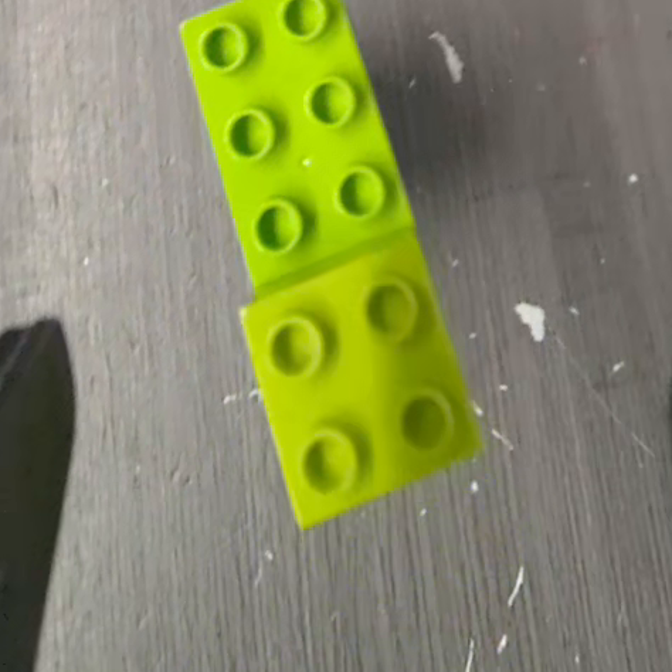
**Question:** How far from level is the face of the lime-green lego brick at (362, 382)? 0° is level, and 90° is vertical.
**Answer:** 8°

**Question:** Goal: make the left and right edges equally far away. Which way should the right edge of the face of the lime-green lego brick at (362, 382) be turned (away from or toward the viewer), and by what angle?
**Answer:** turn it 2° away from the viewer

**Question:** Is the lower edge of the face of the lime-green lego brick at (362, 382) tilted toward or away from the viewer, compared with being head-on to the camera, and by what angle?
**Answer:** 5° away from the viewer

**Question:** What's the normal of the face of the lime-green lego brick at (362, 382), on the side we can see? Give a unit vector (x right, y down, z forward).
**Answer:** [-0.07, 0.06, -1.00]

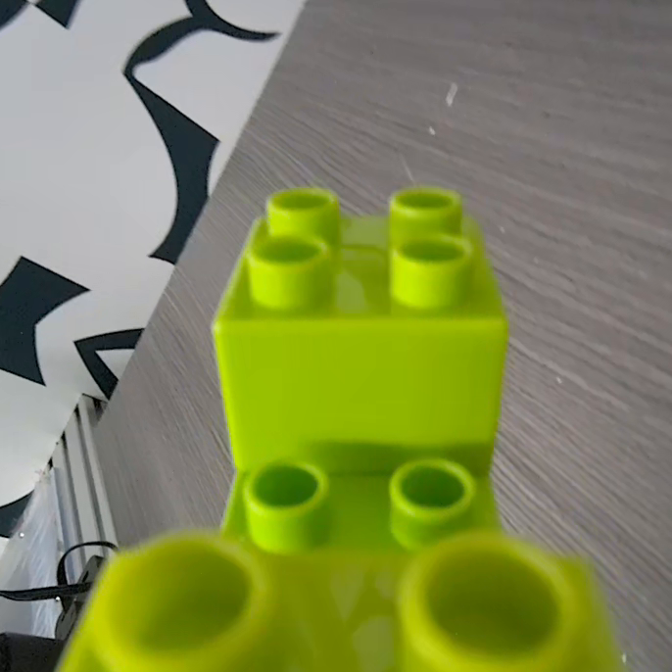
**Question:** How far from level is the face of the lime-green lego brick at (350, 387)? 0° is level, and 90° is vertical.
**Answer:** 68°

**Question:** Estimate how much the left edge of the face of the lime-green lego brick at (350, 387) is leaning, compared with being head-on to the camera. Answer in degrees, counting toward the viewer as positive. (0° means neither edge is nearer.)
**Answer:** -1

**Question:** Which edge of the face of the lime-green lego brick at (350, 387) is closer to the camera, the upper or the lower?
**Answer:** the upper edge

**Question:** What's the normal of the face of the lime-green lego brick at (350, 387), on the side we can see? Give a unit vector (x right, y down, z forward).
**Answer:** [-0.04, 0.37, -0.93]

